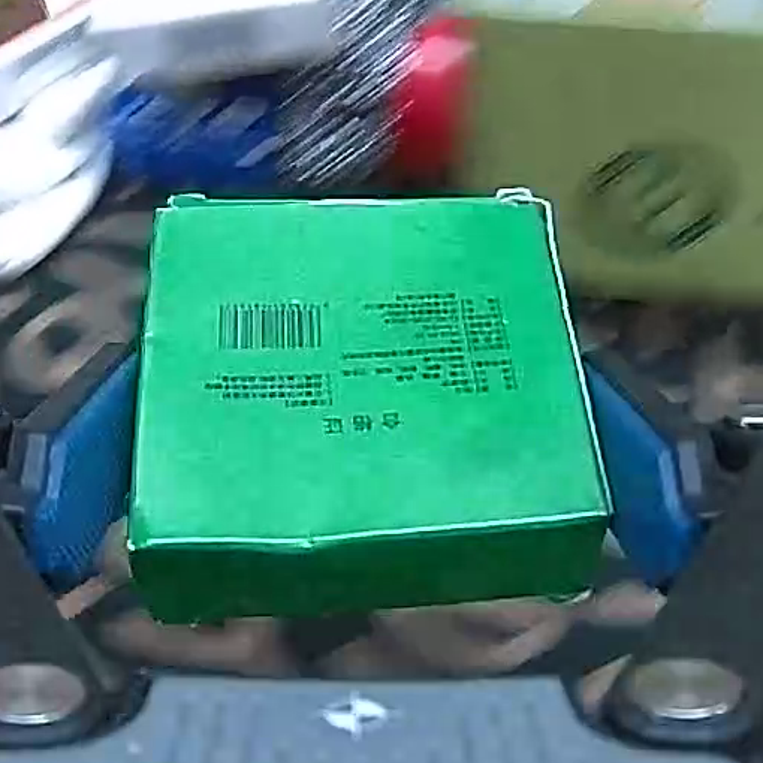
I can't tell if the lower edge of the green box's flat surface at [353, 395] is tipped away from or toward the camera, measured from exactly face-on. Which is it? Toward
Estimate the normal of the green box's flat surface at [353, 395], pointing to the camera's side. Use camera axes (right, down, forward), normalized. (0.01, -0.61, -0.79)
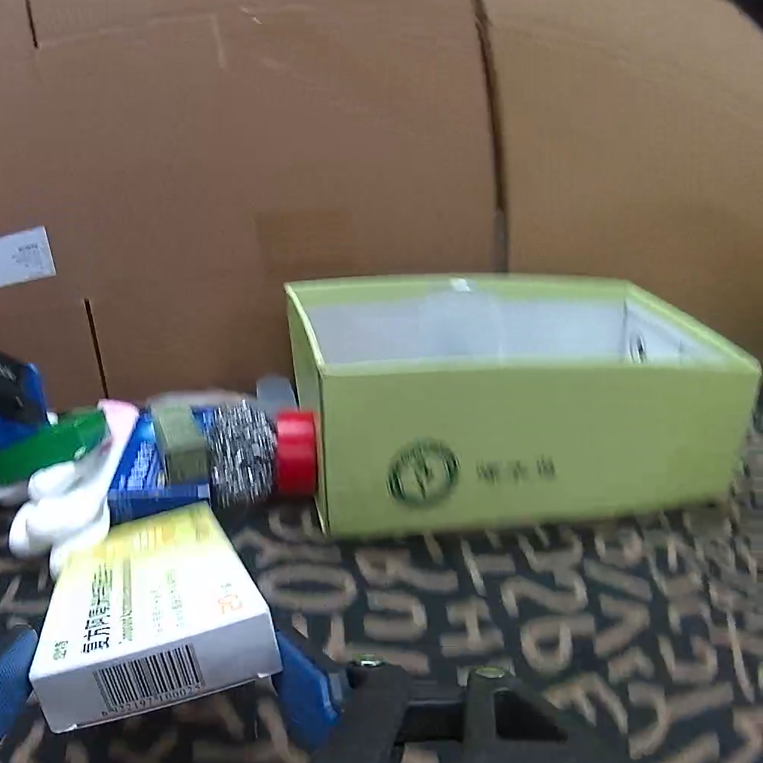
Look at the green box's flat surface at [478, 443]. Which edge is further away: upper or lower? Lower
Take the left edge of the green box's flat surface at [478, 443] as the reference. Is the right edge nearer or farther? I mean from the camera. Farther
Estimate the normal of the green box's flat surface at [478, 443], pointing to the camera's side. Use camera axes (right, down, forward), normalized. (0.22, 0.38, -0.90)
